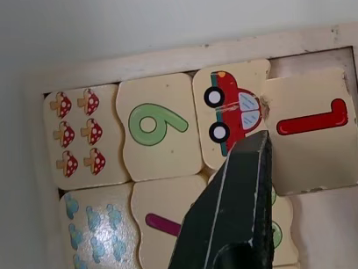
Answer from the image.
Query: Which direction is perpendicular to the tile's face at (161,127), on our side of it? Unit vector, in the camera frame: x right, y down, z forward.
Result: [-0.36, 0.07, -0.93]
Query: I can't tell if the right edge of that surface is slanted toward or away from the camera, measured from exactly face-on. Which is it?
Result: Toward.
